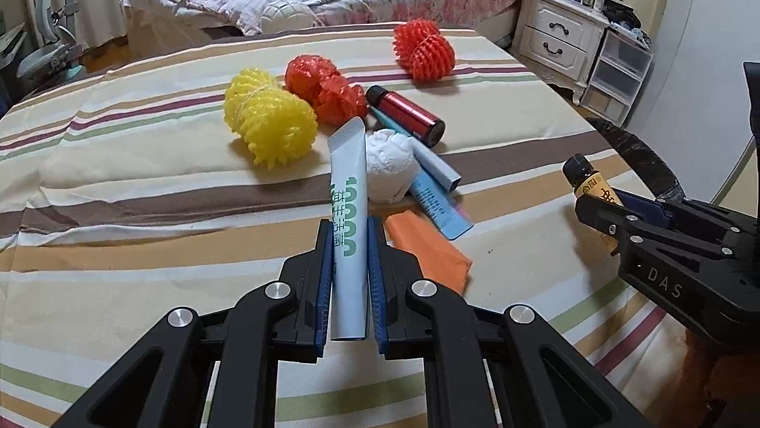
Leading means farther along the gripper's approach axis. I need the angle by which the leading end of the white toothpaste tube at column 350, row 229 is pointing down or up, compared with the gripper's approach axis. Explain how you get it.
Ends: upper column 349, row 117; lower column 350, row 339
Axis, lower to upper (right, down, forward): x=-0.06, y=-0.90, z=0.44
Fingers: x=-0.10, y=-0.45, z=0.89
Result: Up by 37°.
